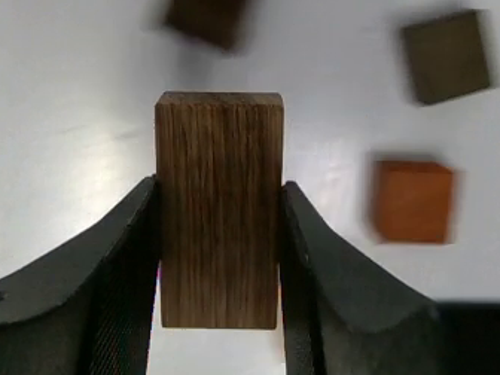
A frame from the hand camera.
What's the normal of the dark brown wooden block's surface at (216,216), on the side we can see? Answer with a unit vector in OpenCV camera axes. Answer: (0.01, 0.28, -0.96)
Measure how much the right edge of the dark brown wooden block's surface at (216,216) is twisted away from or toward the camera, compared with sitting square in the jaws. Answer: 1° away from the camera
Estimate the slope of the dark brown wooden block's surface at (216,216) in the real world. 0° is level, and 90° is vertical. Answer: 4°
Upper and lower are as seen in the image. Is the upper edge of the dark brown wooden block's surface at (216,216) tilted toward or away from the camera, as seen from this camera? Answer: toward the camera
